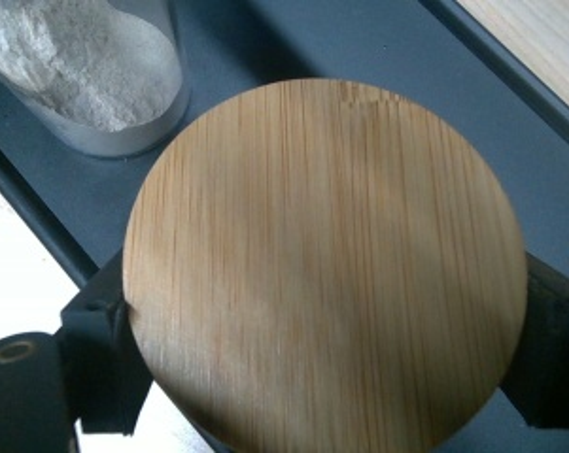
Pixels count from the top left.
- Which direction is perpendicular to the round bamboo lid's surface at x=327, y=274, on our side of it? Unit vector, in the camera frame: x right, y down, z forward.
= (-0.02, -0.18, -0.98)
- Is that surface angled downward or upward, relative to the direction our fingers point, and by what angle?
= 28 degrees up
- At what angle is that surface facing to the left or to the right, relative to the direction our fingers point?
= 3 degrees left
